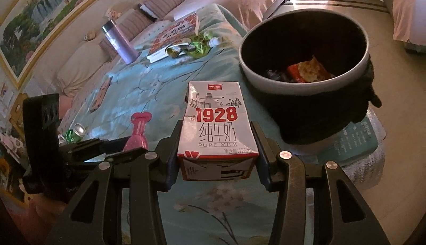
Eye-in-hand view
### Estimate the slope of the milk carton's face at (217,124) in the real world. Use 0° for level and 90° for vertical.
28°

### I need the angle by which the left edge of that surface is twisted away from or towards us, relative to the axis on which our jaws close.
0°

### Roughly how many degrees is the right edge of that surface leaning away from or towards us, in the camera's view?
1° away

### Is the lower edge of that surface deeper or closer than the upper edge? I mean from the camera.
closer

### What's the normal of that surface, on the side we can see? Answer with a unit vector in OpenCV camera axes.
(0.00, -0.69, -0.73)

